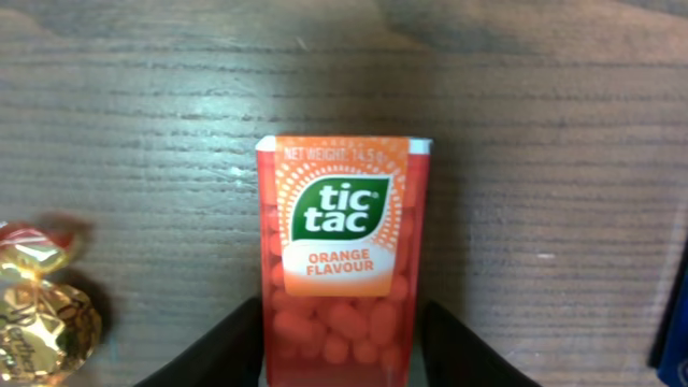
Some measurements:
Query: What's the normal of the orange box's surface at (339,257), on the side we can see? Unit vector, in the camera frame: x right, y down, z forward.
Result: [0.06, 0.17, -0.98]
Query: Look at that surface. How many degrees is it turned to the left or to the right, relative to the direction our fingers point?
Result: 6° right
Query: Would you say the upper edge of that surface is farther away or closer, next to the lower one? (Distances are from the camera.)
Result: closer
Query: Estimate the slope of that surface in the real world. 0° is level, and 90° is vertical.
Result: 1°
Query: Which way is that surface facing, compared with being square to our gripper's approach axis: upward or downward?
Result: up
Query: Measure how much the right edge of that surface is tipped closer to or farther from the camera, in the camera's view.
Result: 3° farther
